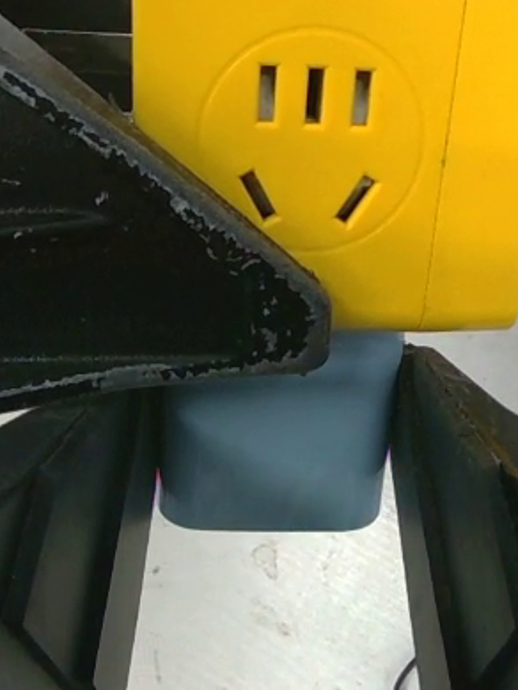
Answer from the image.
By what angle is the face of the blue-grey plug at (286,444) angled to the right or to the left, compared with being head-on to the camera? Right by 5 degrees
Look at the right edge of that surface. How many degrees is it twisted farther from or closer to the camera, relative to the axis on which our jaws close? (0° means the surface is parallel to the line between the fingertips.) Farther by 4 degrees
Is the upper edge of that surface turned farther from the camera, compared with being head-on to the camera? No
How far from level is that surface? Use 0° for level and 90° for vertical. 41 degrees
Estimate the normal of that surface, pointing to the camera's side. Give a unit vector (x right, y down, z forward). [0.03, 0.45, -0.89]
